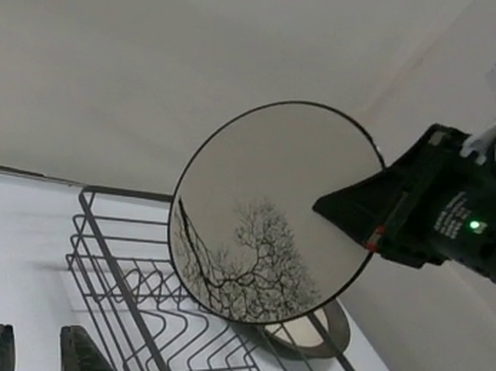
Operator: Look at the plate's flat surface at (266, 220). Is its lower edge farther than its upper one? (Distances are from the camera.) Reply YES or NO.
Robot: NO
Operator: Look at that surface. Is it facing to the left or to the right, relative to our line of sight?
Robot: left
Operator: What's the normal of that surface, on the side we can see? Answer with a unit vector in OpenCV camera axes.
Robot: (-0.42, -0.28, -0.86)
